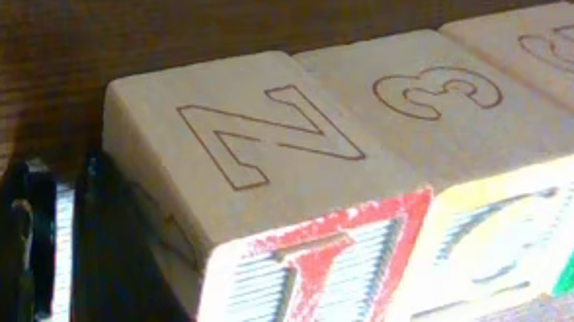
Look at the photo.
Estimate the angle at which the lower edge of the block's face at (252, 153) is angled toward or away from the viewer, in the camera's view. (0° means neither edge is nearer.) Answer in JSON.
{"direction": "toward", "degrees": 47}

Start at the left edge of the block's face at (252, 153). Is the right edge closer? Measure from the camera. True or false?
False

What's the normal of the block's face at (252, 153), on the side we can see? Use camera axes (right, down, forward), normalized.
(0.23, -0.71, -0.67)

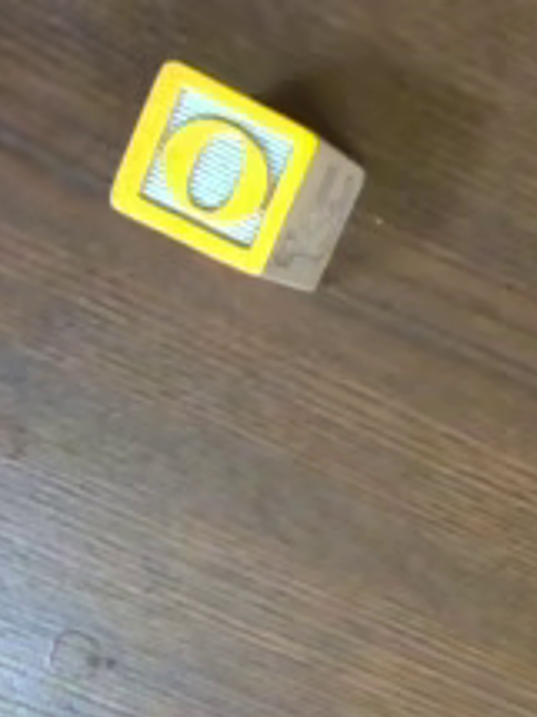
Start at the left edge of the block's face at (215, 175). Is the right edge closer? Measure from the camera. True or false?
True

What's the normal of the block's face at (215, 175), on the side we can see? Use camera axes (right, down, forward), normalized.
(-0.35, -0.03, -0.93)

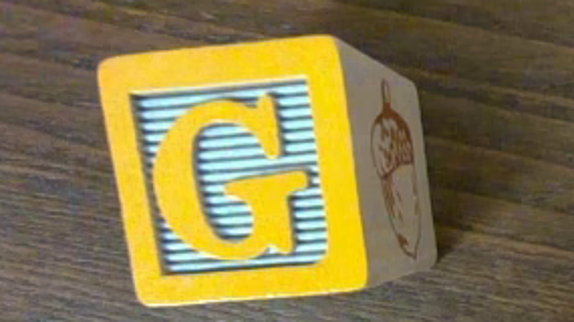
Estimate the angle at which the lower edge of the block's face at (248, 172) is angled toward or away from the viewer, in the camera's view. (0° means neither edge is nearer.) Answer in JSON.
{"direction": "toward", "degrees": 3}

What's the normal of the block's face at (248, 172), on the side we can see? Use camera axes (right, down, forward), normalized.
(-0.44, -0.06, -0.90)

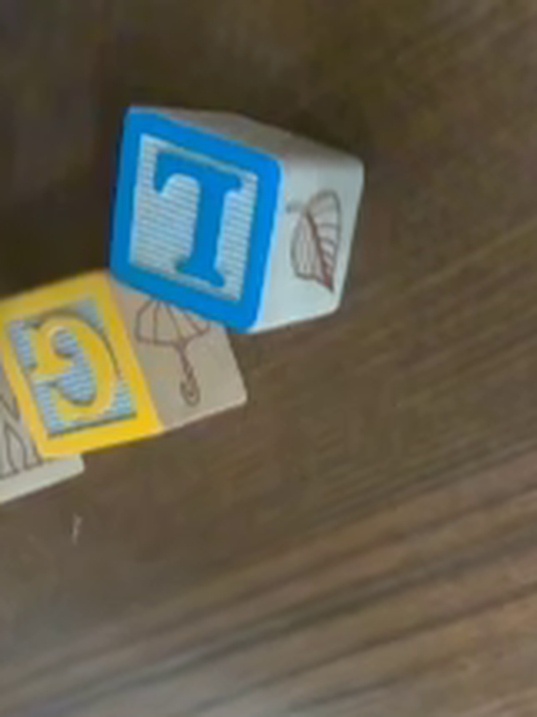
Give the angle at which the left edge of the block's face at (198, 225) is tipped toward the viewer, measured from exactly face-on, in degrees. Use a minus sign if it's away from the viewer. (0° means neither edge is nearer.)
-33

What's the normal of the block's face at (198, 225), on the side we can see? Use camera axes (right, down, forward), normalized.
(-0.50, 0.15, -0.85)

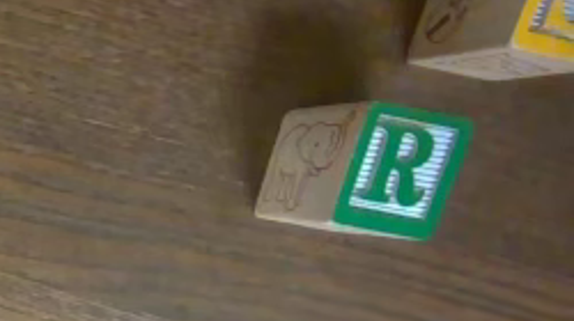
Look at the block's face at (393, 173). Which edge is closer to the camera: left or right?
Left

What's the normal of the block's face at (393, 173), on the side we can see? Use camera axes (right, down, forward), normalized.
(0.58, 0.04, -0.81)

